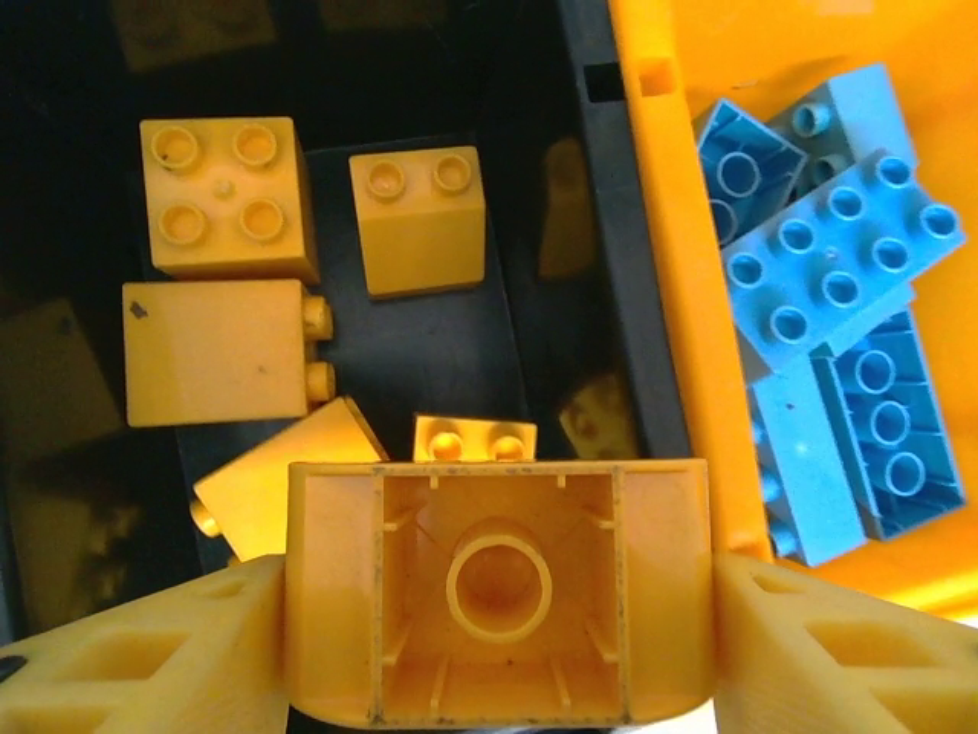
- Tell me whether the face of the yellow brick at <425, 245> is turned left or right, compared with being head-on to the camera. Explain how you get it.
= Normal (right, down, forward): x=0.24, y=0.72, z=-0.65
Result: right
